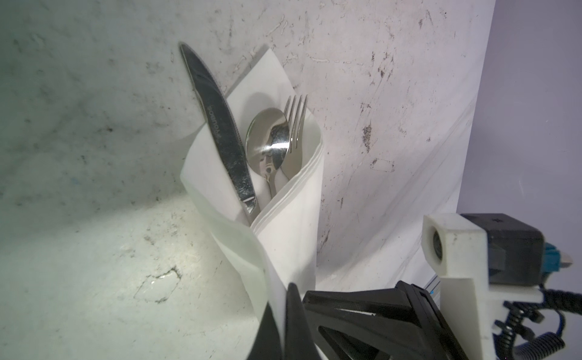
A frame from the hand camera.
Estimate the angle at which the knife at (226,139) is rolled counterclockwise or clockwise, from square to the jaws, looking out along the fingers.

17° counterclockwise

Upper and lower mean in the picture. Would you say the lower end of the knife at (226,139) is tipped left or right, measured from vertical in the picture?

right

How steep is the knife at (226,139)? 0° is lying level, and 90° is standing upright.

4°

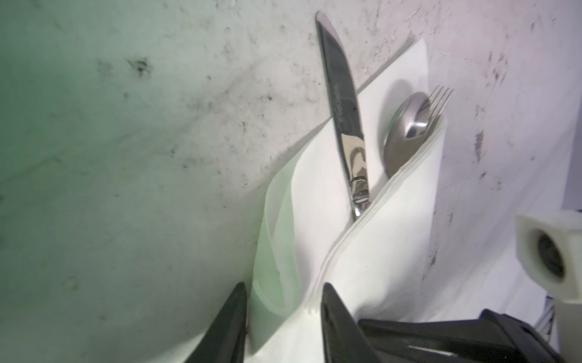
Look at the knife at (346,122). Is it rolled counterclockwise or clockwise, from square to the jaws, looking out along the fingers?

counterclockwise

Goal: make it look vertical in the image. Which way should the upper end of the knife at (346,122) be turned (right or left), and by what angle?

turn it 11° right

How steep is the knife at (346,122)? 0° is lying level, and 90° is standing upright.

3°

